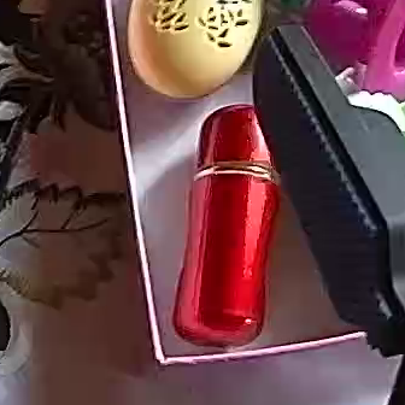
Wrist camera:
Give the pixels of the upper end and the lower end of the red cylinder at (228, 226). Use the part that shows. (239, 105) and (214, 346)
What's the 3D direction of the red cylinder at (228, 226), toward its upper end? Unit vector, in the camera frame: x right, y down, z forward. x=0.08, y=-0.94, z=0.33
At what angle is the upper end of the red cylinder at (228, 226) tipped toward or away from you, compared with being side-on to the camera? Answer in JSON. {"direction": "away", "degrees": 18}
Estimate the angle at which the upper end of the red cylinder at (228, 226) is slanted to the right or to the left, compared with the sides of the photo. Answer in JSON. {"direction": "right", "degrees": 6}
